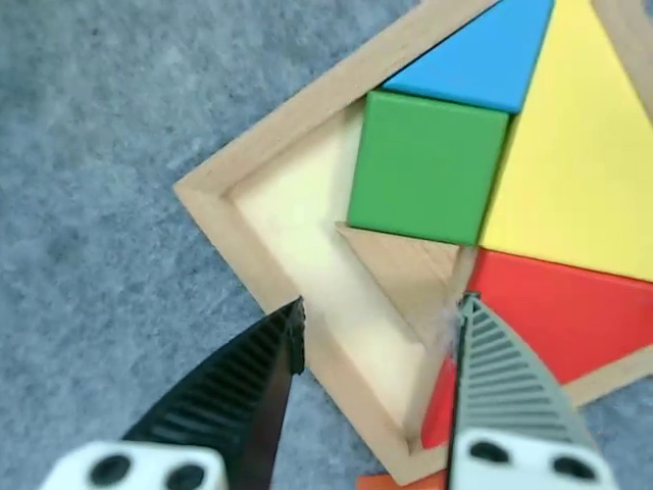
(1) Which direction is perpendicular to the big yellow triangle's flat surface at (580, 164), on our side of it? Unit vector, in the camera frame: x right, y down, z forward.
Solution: [-0.08, 0.28, -0.96]
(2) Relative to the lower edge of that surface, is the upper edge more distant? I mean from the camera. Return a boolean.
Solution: false
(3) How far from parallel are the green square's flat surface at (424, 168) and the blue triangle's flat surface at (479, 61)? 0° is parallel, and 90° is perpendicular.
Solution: 1°
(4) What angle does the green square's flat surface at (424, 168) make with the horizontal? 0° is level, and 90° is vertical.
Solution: 1°
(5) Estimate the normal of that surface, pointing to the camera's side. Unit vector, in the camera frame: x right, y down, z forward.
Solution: [-0.10, 0.29, -0.95]
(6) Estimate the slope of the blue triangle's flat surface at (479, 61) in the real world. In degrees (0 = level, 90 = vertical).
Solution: 0°
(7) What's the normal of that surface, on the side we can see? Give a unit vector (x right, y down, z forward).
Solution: [-0.10, 0.28, -0.95]
